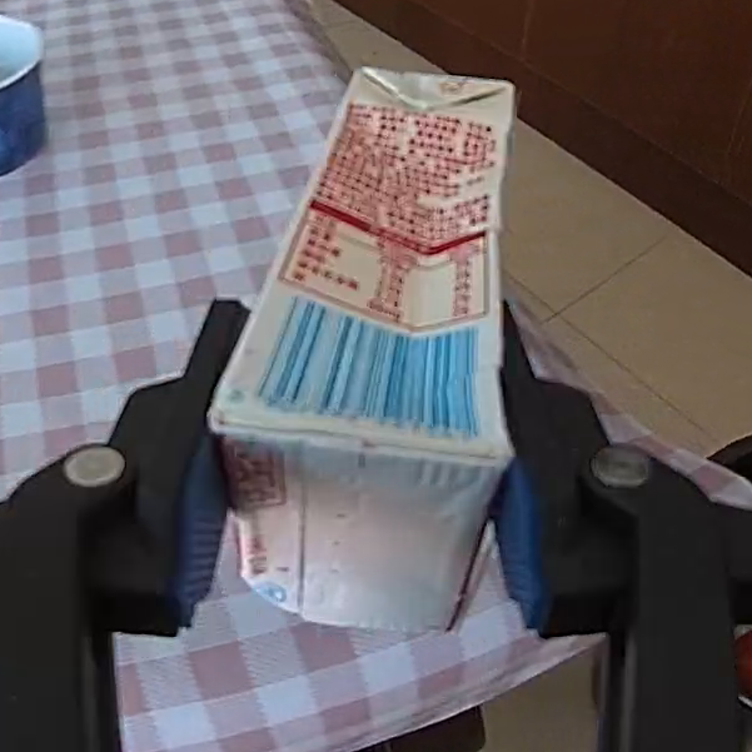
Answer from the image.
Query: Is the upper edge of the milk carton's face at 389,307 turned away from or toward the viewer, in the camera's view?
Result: Away from the viewer.
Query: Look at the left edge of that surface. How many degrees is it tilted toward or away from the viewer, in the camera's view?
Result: Toward the viewer by 6°.
